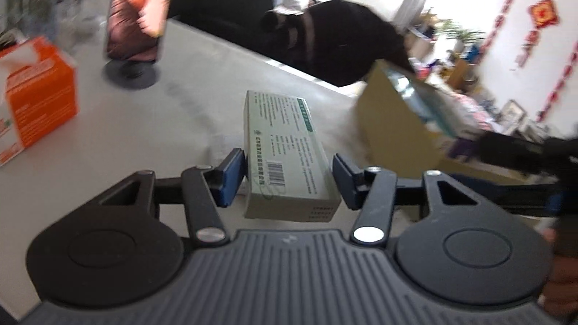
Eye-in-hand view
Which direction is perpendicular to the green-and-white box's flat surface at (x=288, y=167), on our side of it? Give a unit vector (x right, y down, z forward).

(0.21, -0.65, -0.73)

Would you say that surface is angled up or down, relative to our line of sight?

Up.

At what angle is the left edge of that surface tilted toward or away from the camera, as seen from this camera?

Toward by 16°.

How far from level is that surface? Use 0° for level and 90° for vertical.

11°.

